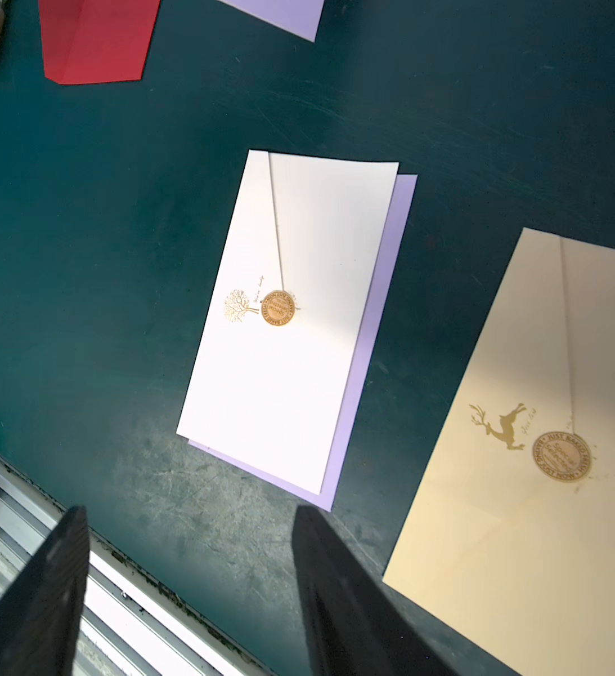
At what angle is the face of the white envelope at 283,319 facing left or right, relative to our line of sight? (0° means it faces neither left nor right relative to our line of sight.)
Left by 9 degrees.
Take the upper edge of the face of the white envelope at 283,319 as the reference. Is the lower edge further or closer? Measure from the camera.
Closer.
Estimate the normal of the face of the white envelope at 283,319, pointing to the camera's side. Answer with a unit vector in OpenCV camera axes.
(-0.10, -0.11, -0.99)
